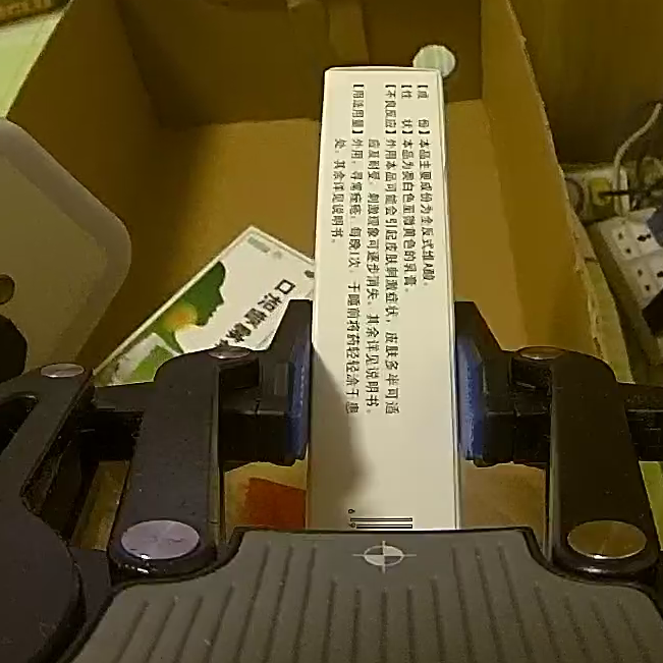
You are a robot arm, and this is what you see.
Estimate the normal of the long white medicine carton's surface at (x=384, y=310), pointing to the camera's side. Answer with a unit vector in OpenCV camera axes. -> x=-0.08, y=-0.34, z=-0.94
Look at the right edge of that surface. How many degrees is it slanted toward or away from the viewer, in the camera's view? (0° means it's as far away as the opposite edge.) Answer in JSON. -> {"direction": "toward", "degrees": 1}
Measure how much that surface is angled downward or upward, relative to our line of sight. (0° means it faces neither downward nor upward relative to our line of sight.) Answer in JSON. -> {"direction": "up", "degrees": 22}
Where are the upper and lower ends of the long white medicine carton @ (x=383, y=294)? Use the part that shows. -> (x=384, y=56) and (x=383, y=531)
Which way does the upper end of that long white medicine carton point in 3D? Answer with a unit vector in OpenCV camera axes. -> x=0.03, y=-0.94, z=0.34
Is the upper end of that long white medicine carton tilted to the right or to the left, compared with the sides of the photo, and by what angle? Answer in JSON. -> {"direction": "none", "degrees": 0}
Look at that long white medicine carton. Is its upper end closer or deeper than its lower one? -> Deeper.
